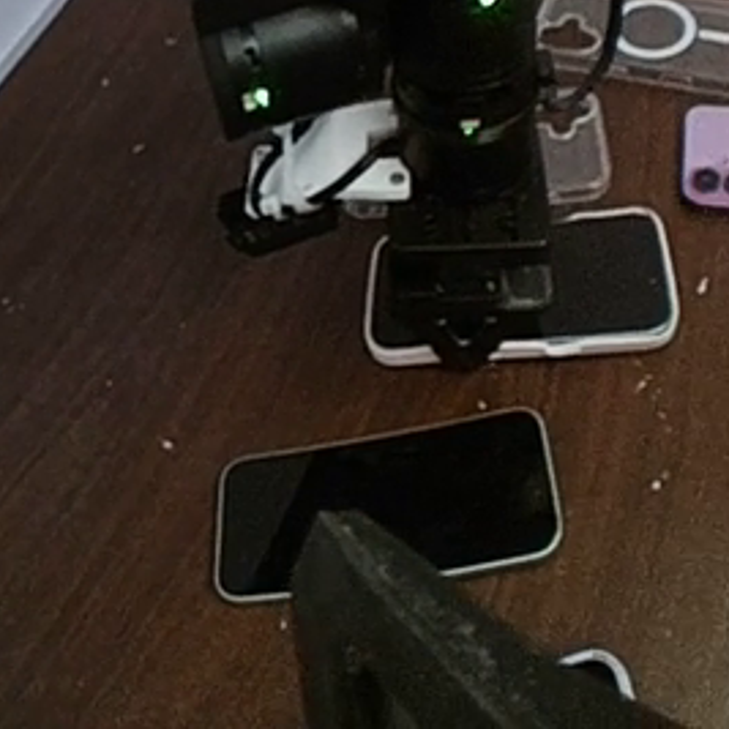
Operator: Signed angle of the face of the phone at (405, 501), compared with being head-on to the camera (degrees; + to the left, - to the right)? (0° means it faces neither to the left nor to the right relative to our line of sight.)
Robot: 6
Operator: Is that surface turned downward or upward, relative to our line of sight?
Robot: Upward.
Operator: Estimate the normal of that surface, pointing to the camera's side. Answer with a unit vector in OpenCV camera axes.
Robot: [-0.15, -0.54, -0.83]
